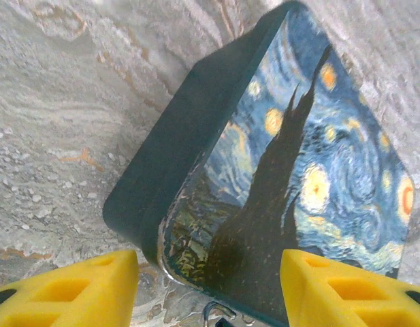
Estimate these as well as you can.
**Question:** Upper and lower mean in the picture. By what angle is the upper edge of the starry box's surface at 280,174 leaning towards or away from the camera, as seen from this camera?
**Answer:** towards by 2°

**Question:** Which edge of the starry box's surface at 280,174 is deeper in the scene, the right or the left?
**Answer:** right

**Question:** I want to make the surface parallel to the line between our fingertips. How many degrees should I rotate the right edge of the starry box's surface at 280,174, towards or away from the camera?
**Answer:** turn it towards the camera by 36°

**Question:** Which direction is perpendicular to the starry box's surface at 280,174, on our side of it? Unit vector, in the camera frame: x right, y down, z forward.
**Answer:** (0.60, 0.00, -0.80)

